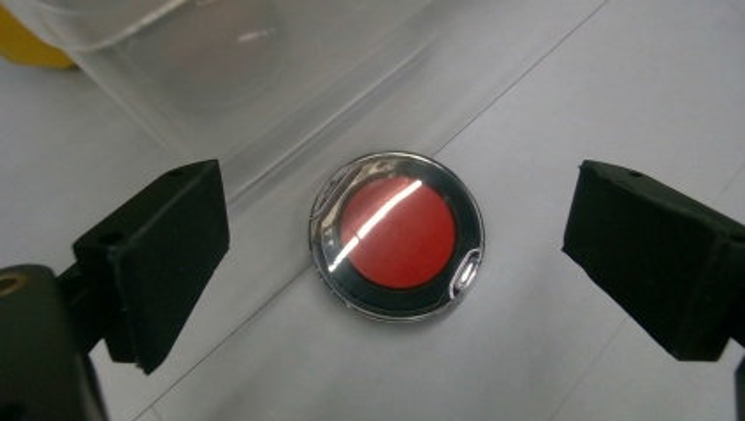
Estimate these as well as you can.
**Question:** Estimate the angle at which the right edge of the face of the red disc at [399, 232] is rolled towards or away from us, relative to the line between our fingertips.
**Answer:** 4 degrees away

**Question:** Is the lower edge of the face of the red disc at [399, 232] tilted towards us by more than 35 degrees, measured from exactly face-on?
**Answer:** no

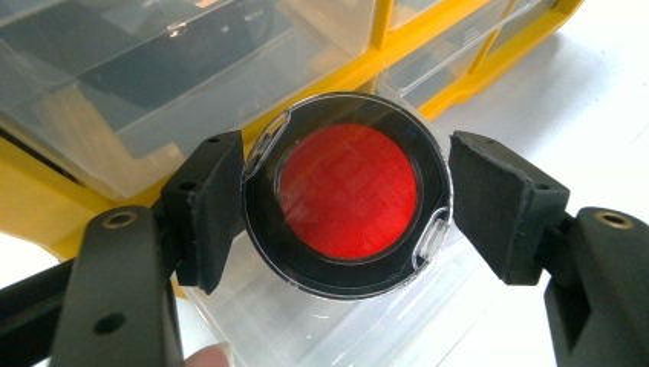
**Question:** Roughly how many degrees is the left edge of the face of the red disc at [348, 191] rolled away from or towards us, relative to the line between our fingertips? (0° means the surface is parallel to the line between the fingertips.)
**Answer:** 2 degrees towards

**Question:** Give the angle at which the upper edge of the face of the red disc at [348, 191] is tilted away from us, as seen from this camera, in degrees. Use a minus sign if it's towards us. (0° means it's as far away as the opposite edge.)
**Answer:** 8

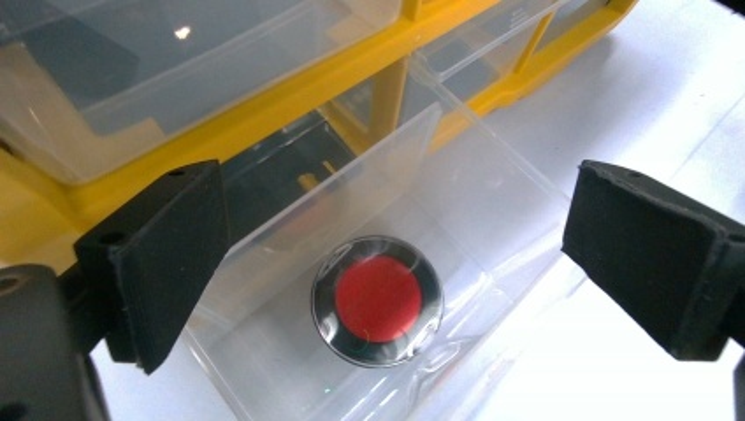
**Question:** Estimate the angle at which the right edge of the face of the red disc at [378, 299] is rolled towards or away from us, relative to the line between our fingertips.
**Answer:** 1 degree away

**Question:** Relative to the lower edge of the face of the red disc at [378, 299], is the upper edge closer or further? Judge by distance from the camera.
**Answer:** further

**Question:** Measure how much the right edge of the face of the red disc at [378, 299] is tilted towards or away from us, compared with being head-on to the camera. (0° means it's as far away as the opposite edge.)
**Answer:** 2 degrees away

